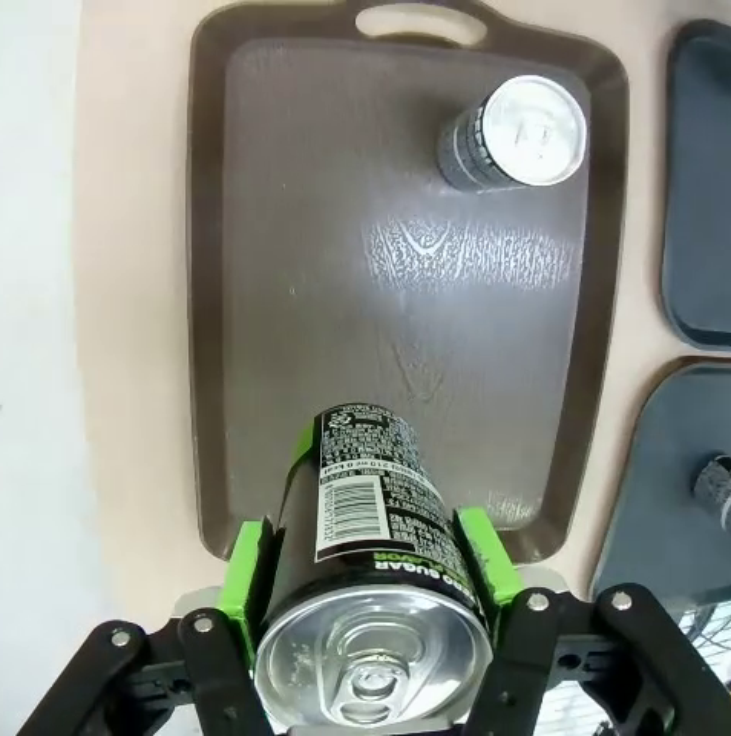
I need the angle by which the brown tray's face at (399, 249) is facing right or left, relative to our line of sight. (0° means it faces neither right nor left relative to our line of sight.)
Right by 8°
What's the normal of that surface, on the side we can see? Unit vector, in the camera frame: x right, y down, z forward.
[0.07, 0.30, -0.95]
